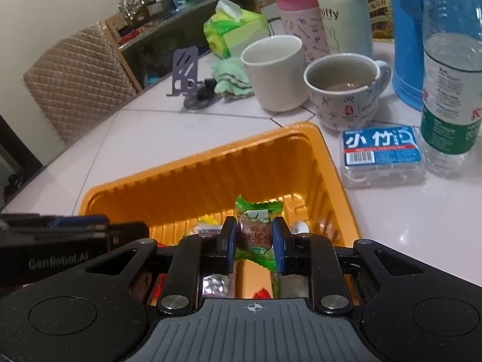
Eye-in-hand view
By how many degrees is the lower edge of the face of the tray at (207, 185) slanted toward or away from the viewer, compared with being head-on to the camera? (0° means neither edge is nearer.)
Away from the viewer by 38°
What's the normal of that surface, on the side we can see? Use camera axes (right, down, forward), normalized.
x=-0.02, y=0.59, z=-0.81
